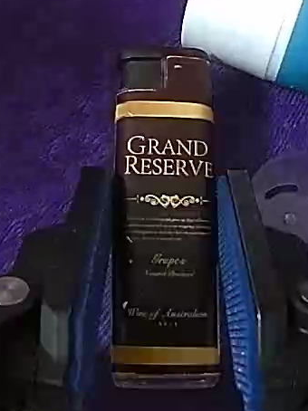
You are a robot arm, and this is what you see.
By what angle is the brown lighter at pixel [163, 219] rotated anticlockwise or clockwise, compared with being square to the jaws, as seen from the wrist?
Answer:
Clockwise by 1 degree
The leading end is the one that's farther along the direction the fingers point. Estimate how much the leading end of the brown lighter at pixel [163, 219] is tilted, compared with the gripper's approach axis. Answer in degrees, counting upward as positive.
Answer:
46
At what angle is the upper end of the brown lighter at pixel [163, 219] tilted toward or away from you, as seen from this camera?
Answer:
Away by 13 degrees
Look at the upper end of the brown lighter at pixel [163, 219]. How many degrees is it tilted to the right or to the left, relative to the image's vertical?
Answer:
Right by 1 degree
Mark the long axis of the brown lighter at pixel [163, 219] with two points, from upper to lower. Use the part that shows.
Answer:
[165, 48] and [161, 389]
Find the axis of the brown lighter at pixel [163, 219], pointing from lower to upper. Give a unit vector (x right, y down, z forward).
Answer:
x=0.02, y=-0.97, z=0.22
